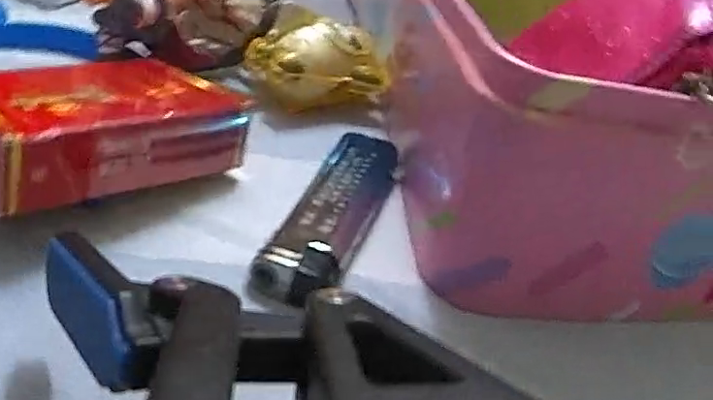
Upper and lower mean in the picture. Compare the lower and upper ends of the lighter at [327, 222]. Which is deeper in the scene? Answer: upper
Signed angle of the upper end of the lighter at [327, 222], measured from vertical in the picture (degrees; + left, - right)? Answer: -35
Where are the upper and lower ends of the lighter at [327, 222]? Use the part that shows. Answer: [383, 138] and [266, 303]
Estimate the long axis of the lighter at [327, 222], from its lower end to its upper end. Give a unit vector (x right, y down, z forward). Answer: x=0.32, y=-0.46, z=0.83
